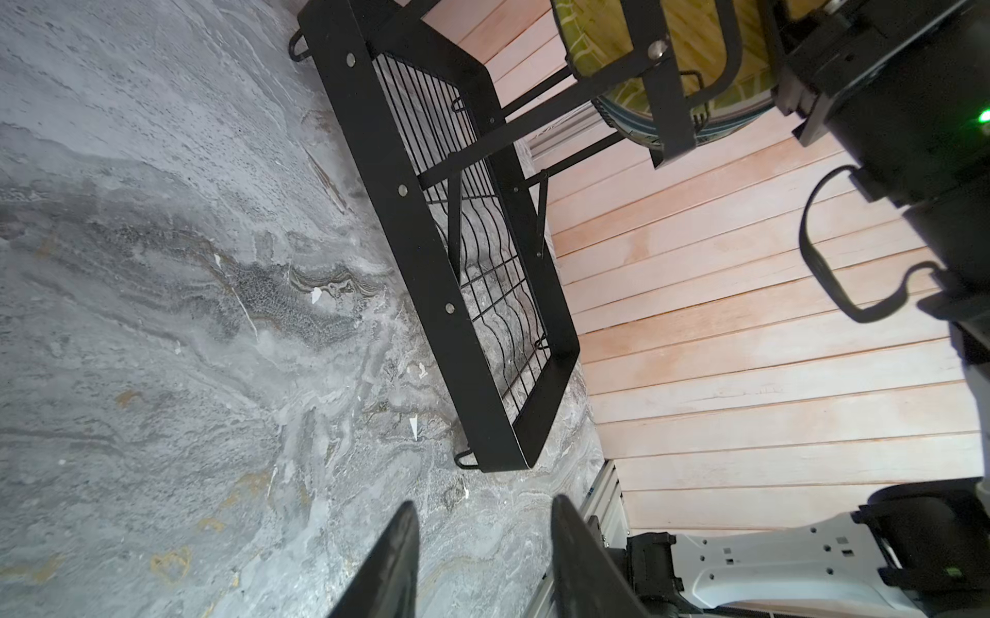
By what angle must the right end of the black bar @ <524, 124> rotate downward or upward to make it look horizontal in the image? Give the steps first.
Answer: Ends: right <654, 51>; left <419, 183>
Result: turn it downward by 29 degrees
